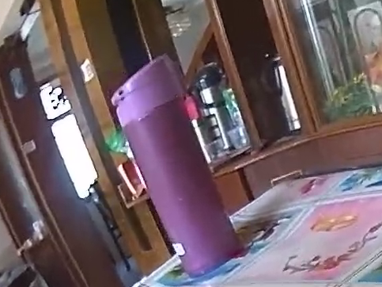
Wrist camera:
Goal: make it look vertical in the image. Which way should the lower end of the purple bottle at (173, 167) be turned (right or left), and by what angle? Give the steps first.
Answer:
Ends: lower (217, 266); upper (135, 69)
Result: turn it 22 degrees left
